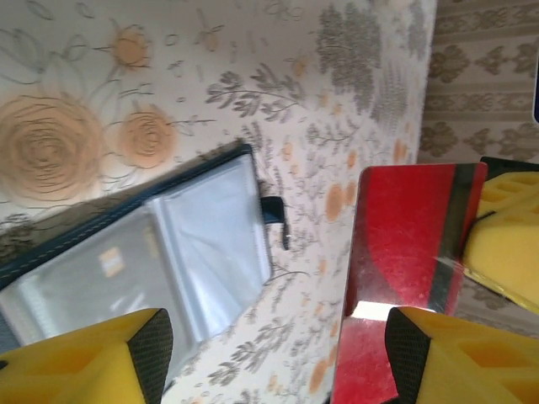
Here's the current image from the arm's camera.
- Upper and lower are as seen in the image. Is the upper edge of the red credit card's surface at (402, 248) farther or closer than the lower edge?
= Closer.
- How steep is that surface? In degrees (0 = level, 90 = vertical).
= 59°.
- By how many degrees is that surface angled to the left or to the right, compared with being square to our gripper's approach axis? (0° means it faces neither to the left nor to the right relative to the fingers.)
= 4° to the left.
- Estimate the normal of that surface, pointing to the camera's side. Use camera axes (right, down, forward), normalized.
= [-0.08, 0.20, -0.98]
